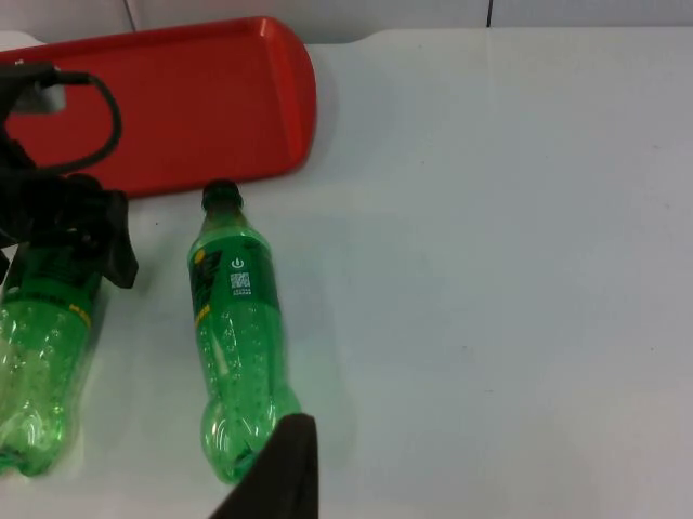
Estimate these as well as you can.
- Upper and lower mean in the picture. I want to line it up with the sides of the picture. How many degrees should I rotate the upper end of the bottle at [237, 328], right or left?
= turn it right by 6°
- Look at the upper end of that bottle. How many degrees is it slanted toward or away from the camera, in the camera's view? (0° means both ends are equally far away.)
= away by 35°
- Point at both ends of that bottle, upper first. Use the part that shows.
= [222, 180] and [252, 480]
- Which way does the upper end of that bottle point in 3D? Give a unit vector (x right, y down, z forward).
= [-0.18, -0.78, 0.60]
